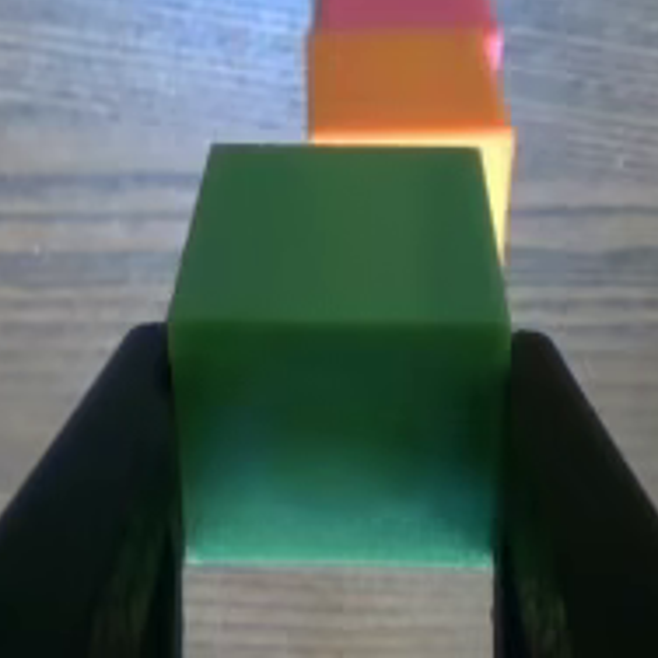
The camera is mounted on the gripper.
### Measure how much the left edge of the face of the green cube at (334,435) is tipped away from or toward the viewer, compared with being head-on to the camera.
away by 3°

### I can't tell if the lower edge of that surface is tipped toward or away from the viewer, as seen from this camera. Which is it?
away

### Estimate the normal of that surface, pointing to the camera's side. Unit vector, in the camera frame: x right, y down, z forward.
(-0.04, 0.55, -0.83)

